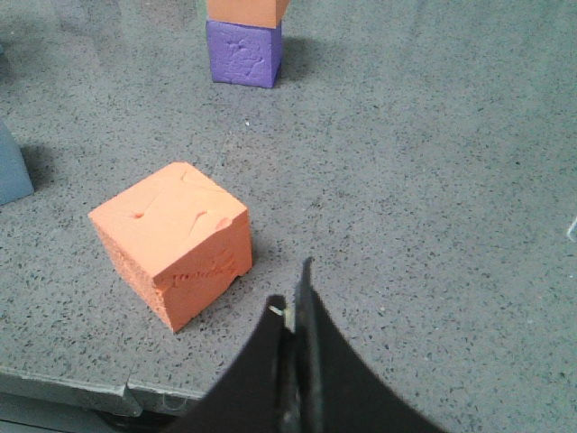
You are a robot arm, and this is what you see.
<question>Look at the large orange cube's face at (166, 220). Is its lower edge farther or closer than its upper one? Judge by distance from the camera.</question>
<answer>Closer</answer>
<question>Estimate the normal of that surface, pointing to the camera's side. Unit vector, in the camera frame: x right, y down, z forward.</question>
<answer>[0.02, -0.65, -0.76]</answer>
